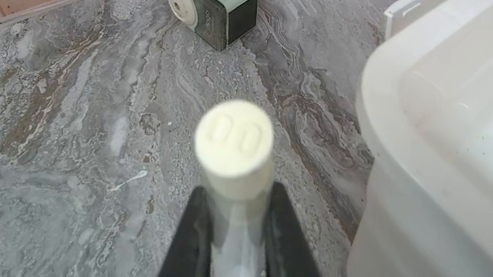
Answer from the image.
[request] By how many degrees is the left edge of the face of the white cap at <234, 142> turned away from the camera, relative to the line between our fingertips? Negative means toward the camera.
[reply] -1
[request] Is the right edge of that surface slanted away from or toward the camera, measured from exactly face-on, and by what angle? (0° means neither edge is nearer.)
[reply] Away by 1 degree
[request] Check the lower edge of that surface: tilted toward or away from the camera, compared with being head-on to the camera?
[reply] Toward
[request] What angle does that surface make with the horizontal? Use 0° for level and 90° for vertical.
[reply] 10 degrees
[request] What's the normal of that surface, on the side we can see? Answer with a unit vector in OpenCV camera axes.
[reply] x=0.05, y=-0.33, z=-0.94
